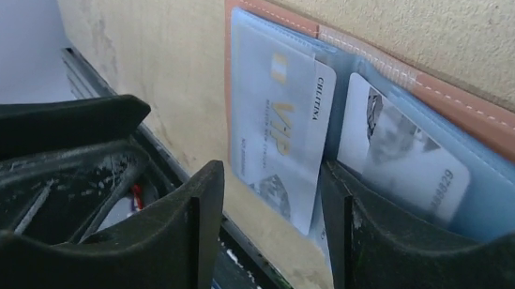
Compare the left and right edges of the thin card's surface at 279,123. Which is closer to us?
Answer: right
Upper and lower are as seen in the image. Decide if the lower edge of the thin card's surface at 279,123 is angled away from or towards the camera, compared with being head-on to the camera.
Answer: away
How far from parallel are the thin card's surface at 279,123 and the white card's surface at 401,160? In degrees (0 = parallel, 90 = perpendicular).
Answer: 7 deg
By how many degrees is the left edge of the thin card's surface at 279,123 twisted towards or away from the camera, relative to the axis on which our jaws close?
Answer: away by 50 deg
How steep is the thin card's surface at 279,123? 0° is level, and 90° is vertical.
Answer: 2 deg
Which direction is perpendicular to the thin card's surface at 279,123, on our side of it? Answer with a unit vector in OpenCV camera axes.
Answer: [-0.79, 0.35, -0.51]
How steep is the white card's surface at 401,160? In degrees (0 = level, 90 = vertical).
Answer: 5 deg
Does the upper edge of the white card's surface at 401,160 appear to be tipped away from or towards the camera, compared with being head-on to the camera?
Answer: towards
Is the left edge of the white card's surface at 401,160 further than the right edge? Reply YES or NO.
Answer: YES
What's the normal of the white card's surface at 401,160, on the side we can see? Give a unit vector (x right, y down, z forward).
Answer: [-0.85, 0.26, -0.45]
